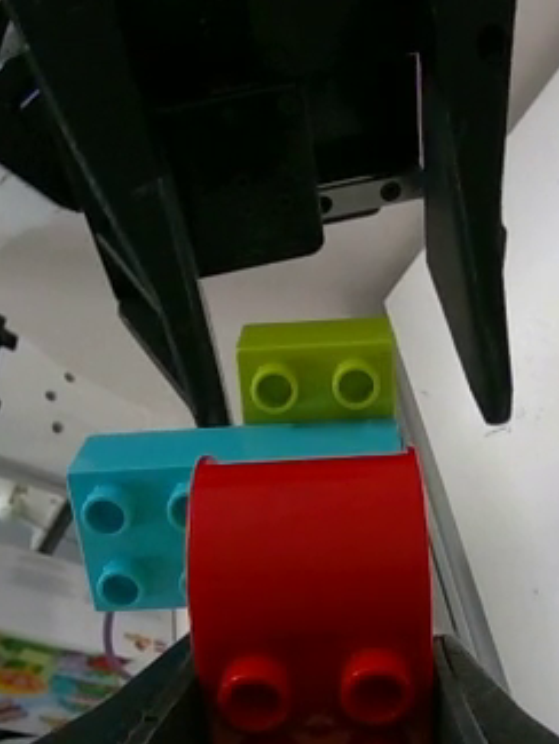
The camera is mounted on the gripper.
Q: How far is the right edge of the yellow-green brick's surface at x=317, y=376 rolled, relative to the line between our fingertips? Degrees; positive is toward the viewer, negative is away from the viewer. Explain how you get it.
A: Normal (right, down, forward): (-0.11, 0.11, -0.99)
Line between the fingertips: (1.00, -0.01, -0.10)
Result: 1
